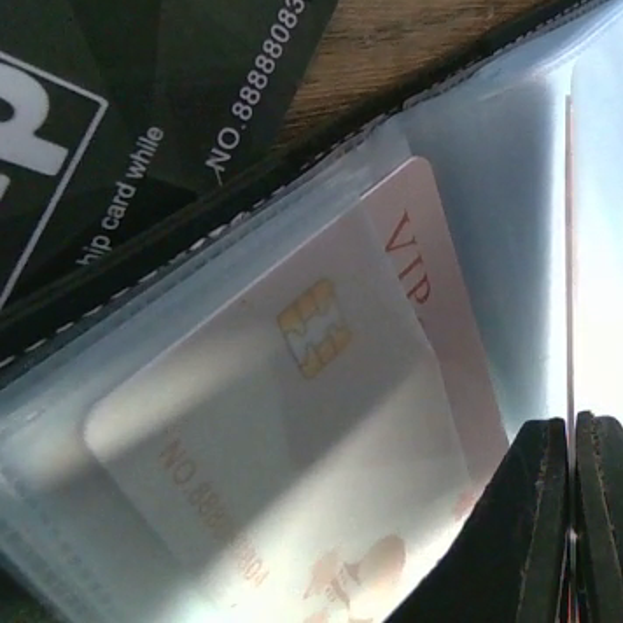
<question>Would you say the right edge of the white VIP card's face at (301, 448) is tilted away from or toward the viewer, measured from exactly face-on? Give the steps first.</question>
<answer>Normal (right, down, forward): x=0.63, y=0.26, z=-0.74
Result: Away.</answer>
